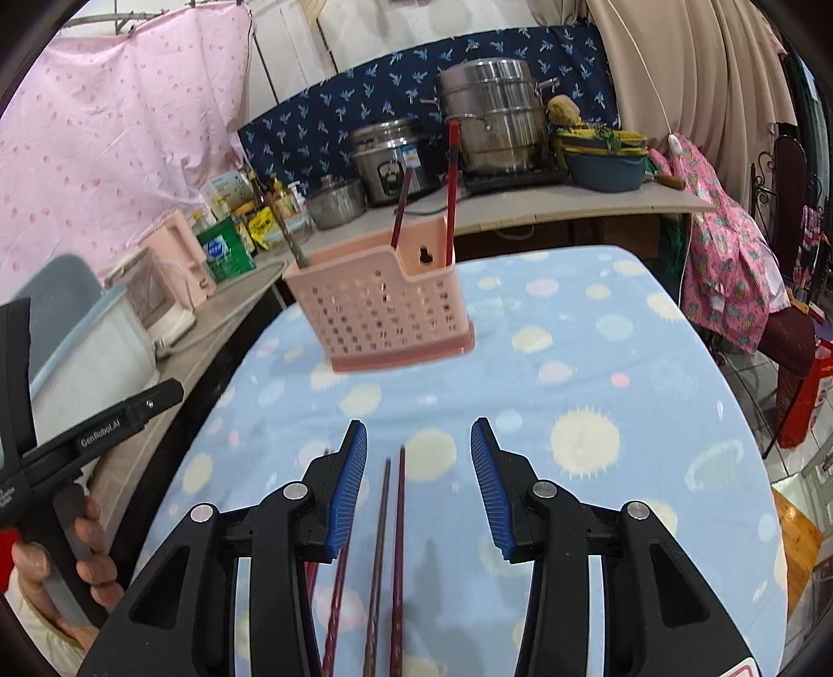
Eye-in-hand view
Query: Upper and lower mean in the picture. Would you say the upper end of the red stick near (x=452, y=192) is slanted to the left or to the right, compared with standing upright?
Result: Right
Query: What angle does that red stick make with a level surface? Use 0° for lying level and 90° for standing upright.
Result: 70°
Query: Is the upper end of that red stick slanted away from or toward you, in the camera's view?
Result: Toward
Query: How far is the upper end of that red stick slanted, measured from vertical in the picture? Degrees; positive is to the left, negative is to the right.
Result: -3
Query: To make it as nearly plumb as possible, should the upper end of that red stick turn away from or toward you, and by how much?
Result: Turn it away from me by 13°
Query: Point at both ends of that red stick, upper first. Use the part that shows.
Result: (x=454, y=120) and (x=448, y=266)
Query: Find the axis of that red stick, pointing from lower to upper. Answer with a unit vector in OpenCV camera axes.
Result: x=-0.02, y=-0.64, z=-0.77
